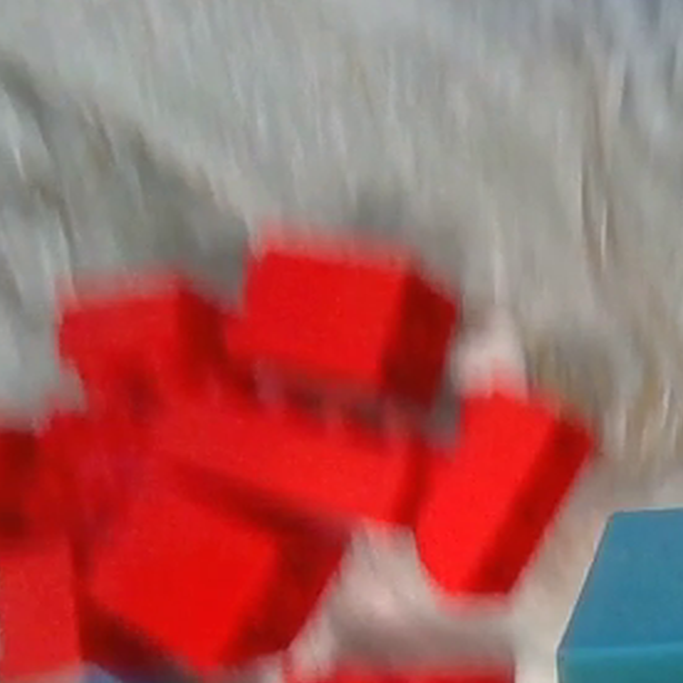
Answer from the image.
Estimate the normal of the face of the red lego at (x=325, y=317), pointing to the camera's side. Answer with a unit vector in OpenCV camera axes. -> (-0.47, -0.22, -0.86)
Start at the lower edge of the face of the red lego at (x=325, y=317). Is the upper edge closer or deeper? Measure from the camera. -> Deeper
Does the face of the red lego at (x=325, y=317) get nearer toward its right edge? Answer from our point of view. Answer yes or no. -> Yes
